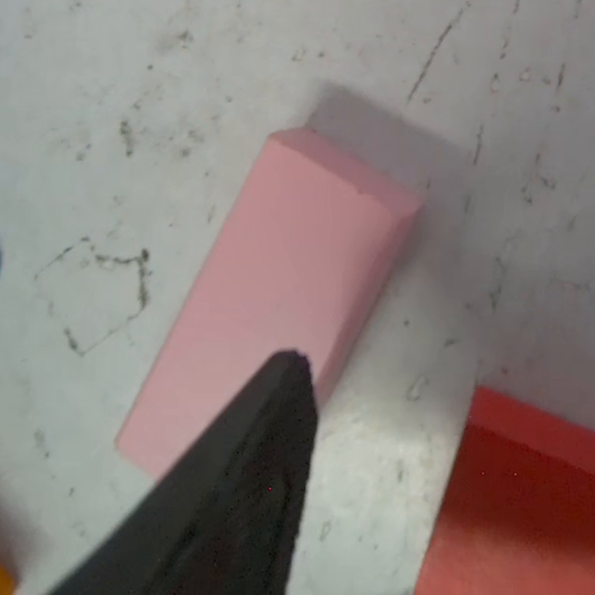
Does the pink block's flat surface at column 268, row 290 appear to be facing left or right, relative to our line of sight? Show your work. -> Normal (right, down, forward): x=-0.39, y=0.32, z=-0.86
Result: Left
